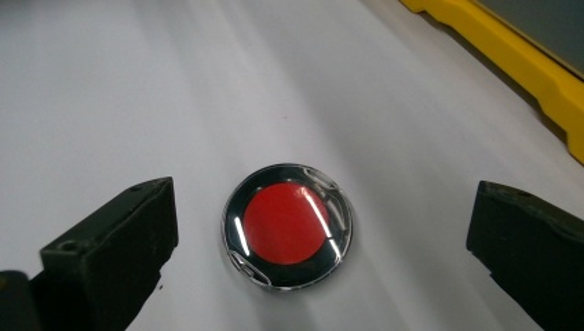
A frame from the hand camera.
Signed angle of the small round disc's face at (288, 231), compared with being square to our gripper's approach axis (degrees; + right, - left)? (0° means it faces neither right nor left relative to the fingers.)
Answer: -2
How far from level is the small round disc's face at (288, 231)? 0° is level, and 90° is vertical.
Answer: 2°
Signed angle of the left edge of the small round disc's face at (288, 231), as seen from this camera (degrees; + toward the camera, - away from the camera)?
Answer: -1
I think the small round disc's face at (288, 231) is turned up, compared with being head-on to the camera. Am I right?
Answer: yep
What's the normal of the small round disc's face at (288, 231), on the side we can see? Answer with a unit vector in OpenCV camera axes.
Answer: (-0.01, -0.46, -0.89)
